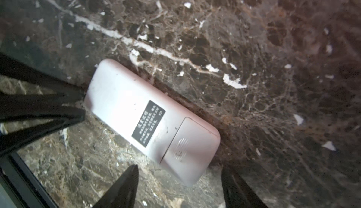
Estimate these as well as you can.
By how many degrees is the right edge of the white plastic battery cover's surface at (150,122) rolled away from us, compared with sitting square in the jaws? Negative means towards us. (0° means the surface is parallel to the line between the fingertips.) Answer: -12
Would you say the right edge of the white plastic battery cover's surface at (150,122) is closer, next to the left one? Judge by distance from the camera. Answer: yes
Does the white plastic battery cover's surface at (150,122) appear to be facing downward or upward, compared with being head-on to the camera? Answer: downward
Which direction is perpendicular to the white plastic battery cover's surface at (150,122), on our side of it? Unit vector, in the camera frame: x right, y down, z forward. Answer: x=-0.19, y=0.08, z=-0.98
